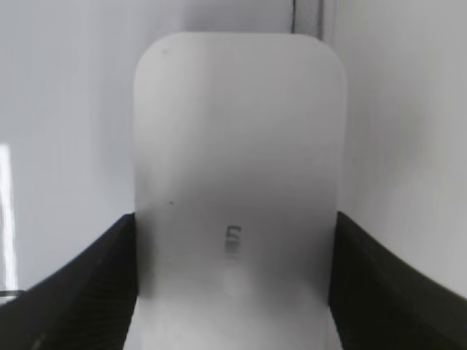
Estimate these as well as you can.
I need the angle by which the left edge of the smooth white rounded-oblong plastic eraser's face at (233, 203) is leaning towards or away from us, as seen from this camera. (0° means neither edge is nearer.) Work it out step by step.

Normal (right, down, forward): x=-0.02, y=0.17, z=-0.99
Result: away from us by 1 degree

